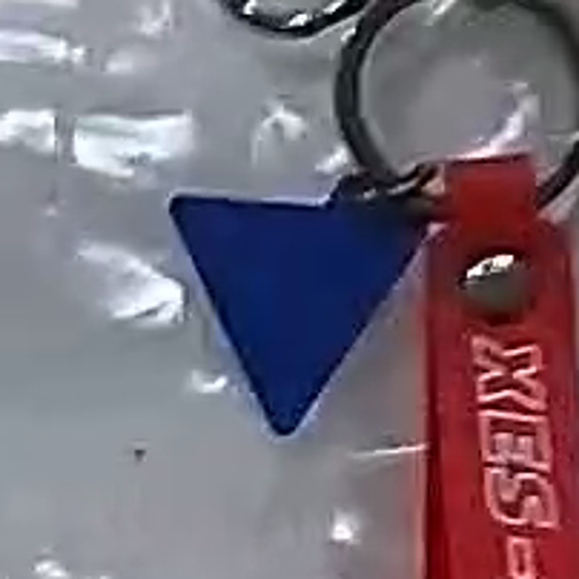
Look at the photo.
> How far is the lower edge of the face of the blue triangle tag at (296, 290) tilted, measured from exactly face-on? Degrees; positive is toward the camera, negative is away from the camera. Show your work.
Normal (right, down, forward): x=-0.10, y=0.01, z=-1.00
Result: -1
